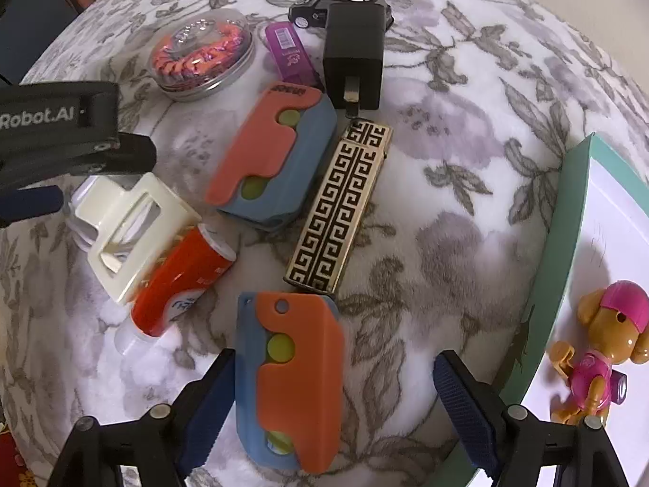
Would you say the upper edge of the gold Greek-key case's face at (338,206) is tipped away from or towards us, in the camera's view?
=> Away from us.
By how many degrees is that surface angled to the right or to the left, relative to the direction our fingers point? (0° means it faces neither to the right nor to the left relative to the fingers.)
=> To the left by 2°.
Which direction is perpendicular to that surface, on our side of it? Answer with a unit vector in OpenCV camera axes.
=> x=-0.07, y=-0.22, z=-0.97
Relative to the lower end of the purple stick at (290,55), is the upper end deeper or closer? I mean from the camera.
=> Deeper.
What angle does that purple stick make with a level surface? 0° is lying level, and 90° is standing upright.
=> 1°.
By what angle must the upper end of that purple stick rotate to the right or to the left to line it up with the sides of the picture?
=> Turn it to the right by 26°.
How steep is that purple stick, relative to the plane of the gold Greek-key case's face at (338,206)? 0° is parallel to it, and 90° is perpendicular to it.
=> 2°.
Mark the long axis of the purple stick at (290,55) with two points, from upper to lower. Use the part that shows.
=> (273,21) and (307,90)
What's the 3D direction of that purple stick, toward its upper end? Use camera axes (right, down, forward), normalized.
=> x=-0.32, y=-0.91, z=0.27
